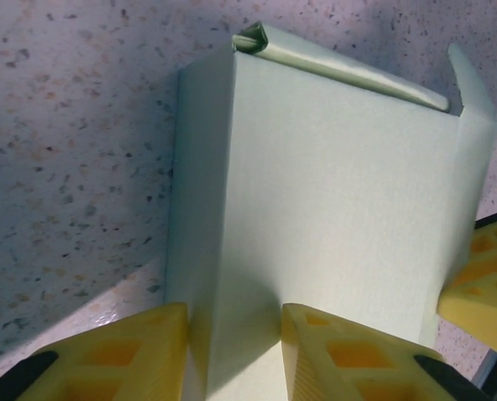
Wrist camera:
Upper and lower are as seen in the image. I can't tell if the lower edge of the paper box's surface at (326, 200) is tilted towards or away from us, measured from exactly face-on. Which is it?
away from us
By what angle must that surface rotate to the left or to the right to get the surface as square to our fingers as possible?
turn it 33° to the left
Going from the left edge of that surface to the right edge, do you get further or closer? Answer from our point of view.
further
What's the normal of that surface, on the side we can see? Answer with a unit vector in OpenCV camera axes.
x=0.57, y=0.15, z=-0.81
